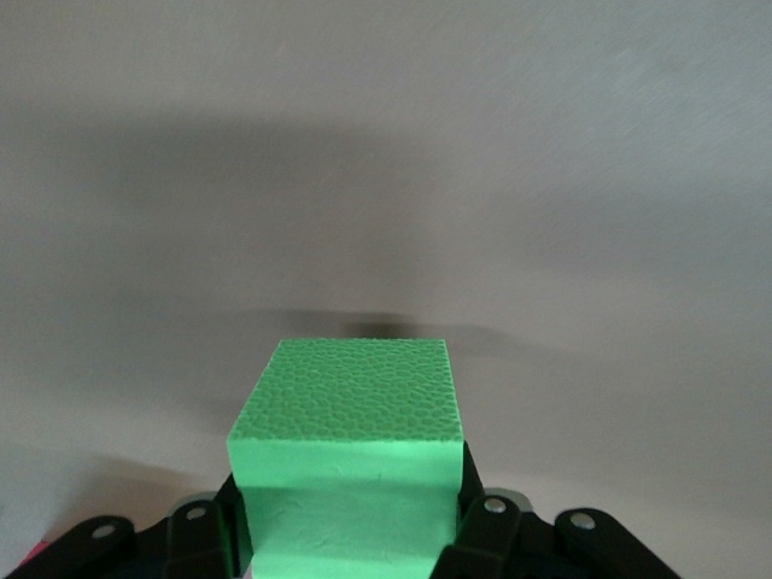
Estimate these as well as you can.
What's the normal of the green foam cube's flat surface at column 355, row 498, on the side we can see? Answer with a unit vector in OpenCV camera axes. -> x=-0.03, y=0.32, z=-0.95
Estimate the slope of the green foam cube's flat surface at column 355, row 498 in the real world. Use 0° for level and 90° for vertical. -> 4 degrees
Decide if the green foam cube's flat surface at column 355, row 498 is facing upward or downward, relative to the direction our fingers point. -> downward
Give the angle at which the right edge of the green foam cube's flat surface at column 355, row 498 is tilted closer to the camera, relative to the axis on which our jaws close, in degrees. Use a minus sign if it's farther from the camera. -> 2
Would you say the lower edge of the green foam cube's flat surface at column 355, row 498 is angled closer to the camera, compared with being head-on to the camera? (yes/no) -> no
